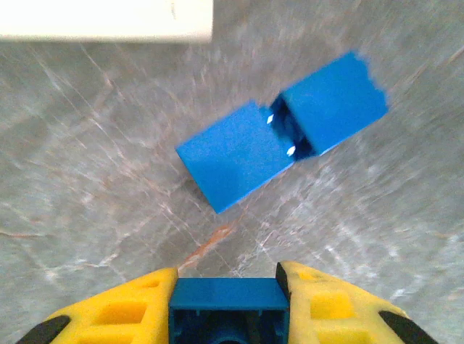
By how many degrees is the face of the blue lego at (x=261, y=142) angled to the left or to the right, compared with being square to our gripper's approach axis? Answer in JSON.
{"direction": "right", "degrees": 8}
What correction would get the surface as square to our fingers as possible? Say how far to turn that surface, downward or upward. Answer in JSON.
{"turn": "down", "degrees": 29}
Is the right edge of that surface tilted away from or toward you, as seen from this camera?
Away
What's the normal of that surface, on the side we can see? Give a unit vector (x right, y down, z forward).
(0.10, -0.07, -0.99)
